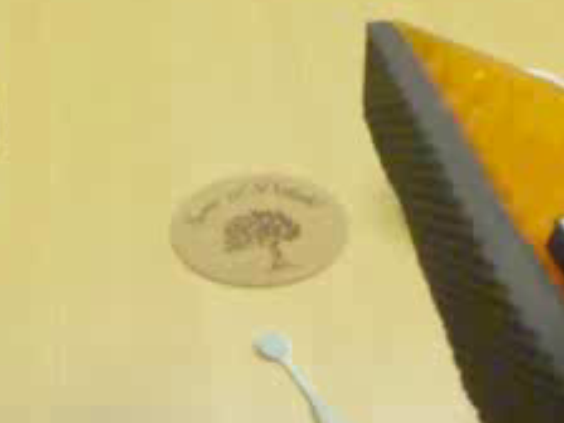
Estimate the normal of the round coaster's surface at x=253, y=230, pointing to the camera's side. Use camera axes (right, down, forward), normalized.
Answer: [0.08, -0.51, -0.85]
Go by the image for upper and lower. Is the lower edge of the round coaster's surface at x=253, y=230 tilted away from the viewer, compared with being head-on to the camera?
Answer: no
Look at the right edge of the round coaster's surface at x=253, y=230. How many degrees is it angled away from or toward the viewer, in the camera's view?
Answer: 4 degrees away
